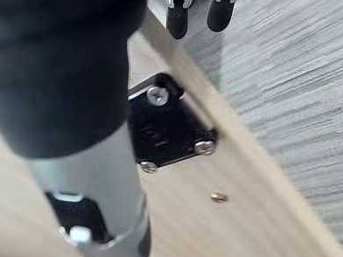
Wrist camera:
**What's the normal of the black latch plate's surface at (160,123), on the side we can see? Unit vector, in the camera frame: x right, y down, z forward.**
(0.02, 0.58, -0.81)

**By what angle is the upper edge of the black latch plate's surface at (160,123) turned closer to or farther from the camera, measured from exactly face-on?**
35 degrees closer

